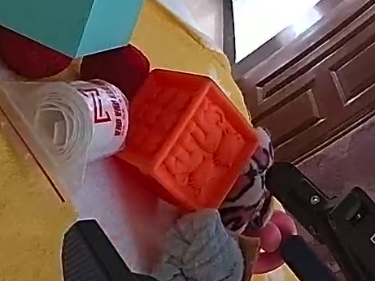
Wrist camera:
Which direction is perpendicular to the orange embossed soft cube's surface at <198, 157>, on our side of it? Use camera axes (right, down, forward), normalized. x=0.63, y=0.20, z=-0.75
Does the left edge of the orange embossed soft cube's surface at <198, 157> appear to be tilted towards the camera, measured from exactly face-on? yes
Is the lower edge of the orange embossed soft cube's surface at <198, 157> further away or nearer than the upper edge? further away
